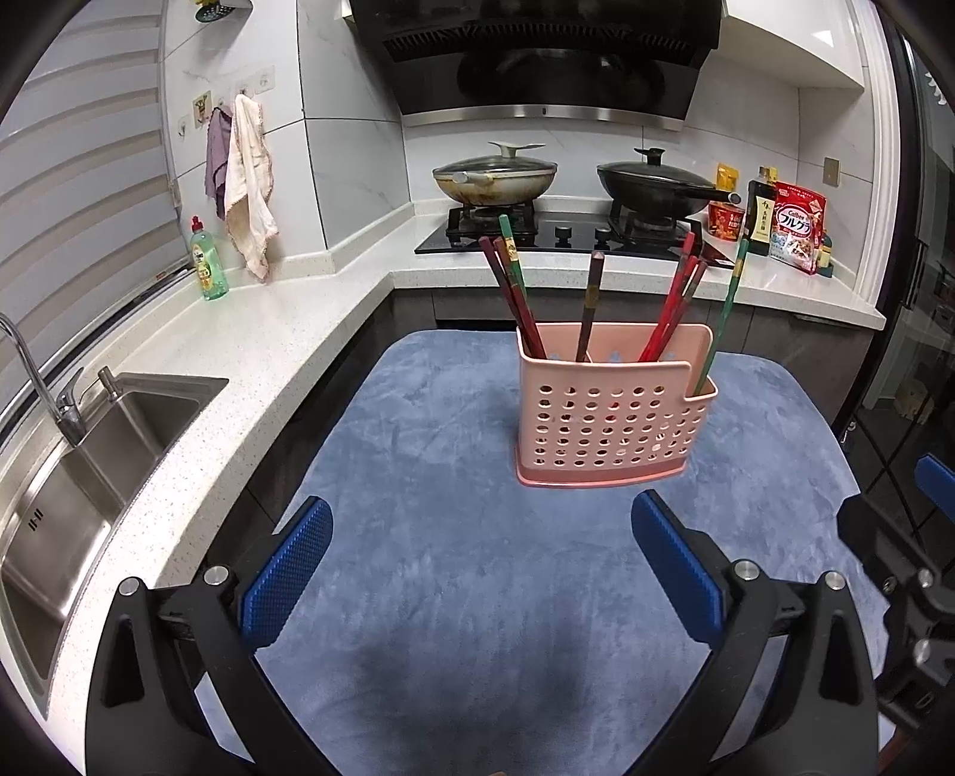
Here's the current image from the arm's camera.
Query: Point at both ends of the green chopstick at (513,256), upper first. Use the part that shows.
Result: (502,213) and (522,298)
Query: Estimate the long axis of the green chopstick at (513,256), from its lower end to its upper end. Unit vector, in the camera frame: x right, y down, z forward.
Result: [-0.22, -0.94, -0.26]
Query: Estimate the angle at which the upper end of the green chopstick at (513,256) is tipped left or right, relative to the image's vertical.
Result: 13 degrees left.
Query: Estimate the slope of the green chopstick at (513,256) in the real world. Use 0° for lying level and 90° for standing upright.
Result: 65 degrees.
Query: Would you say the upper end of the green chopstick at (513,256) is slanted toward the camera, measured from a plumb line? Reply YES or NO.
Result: NO
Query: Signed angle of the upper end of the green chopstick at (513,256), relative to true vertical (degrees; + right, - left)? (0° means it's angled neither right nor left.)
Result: -13
